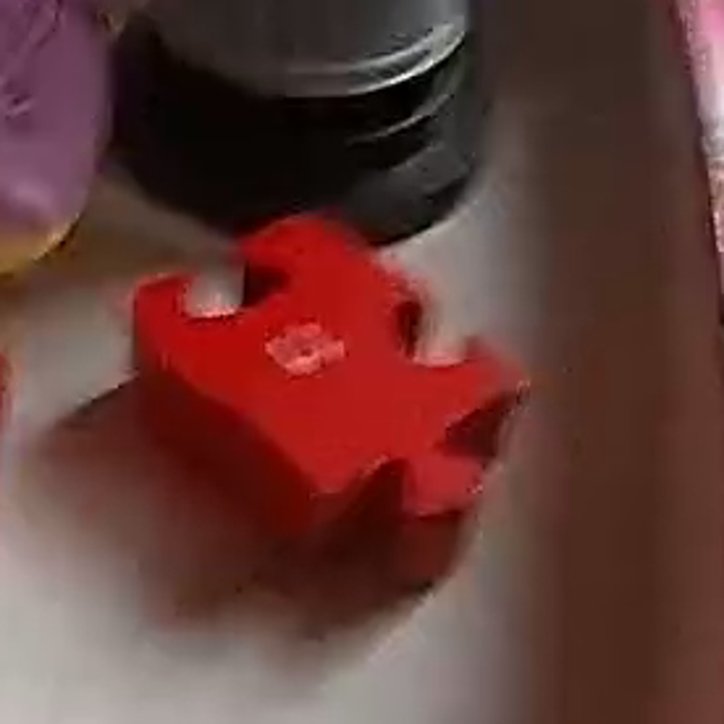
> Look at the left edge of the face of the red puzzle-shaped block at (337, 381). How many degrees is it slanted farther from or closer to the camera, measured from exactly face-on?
Closer by 6°
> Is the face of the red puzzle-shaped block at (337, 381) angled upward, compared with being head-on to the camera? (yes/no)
Yes
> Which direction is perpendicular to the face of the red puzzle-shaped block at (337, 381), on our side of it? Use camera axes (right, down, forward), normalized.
(0.09, -0.66, -0.75)
